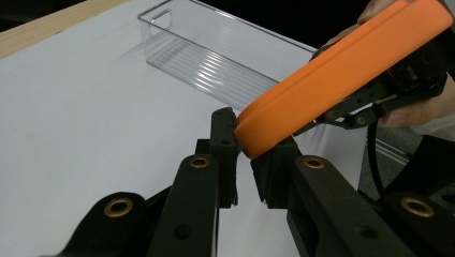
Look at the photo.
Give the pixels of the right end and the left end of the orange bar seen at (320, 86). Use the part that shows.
(443, 5) and (237, 141)
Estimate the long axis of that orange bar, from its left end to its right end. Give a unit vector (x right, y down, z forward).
[0.81, -0.55, -0.19]
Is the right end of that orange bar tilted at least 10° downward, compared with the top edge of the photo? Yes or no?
No.
